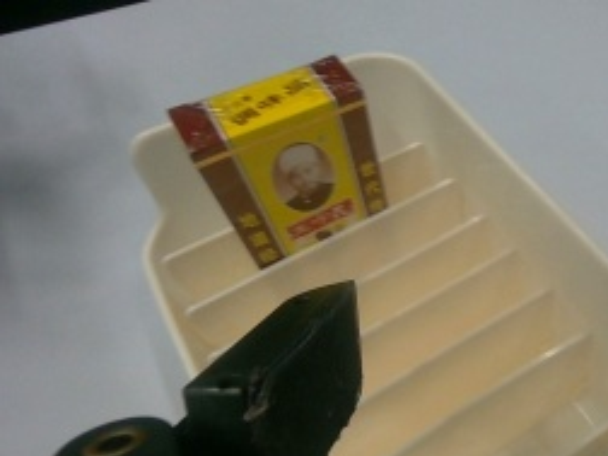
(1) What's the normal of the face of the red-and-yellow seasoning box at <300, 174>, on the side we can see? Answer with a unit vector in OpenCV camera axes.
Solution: [0.36, 0.65, -0.67]
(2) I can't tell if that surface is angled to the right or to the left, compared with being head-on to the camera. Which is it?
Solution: right
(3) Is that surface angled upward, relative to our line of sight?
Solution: no
